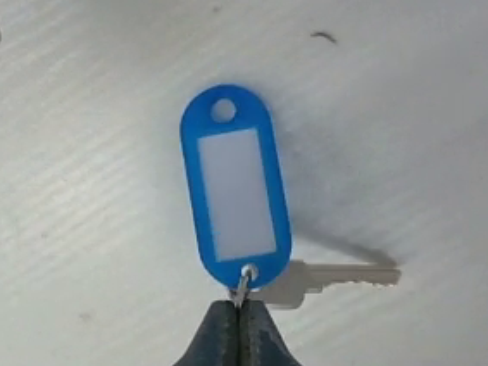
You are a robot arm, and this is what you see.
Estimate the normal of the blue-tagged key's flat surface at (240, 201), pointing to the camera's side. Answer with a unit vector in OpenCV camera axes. x=0.07, y=0.05, z=-1.00
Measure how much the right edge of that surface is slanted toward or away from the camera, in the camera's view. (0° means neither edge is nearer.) away from the camera by 4 degrees
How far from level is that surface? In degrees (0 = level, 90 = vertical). 19 degrees
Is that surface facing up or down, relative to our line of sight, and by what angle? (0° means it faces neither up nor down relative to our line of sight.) down by 5 degrees
